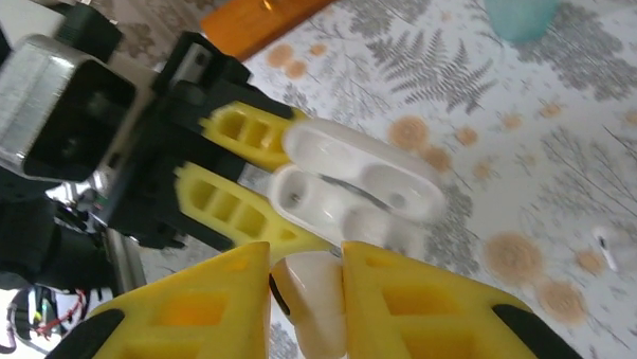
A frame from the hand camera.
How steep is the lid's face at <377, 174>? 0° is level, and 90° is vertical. 57°
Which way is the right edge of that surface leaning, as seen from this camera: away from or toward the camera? Toward
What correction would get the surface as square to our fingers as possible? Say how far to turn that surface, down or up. Turn it up by 2°
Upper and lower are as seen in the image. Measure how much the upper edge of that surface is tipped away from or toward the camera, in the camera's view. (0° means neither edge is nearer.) Toward by 35°
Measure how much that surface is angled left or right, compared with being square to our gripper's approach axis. Left by 26°
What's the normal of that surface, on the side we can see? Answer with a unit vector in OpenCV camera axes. x=-0.39, y=0.55, z=-0.73
